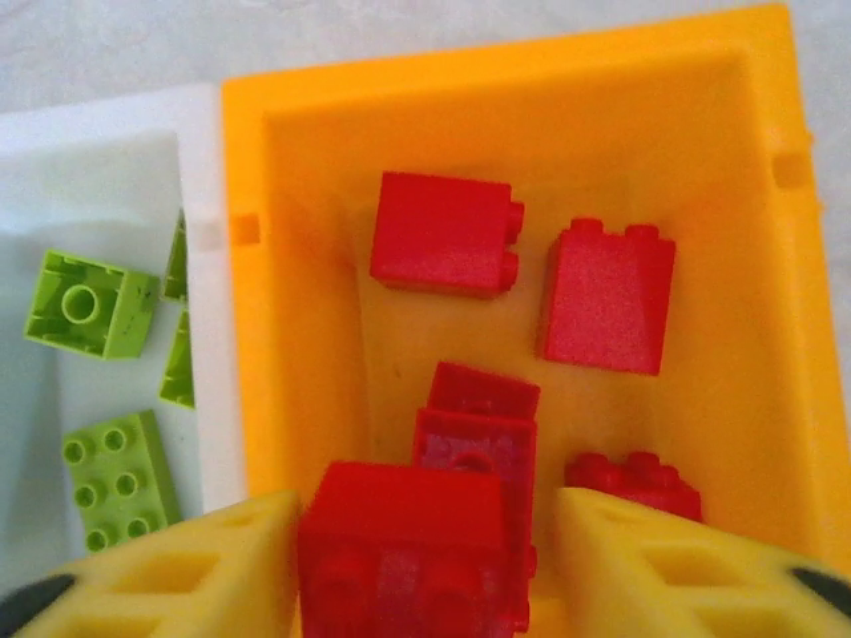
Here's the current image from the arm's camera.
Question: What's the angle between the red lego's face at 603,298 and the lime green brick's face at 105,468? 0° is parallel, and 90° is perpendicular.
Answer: 5 degrees

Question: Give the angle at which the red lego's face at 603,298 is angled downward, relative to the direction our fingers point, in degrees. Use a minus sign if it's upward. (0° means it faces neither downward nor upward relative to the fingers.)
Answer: -29

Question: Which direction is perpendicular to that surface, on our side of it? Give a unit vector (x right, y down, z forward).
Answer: [-0.11, -0.06, -0.99]

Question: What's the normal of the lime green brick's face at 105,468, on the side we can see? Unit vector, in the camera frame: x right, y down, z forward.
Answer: [-0.03, -0.05, -1.00]

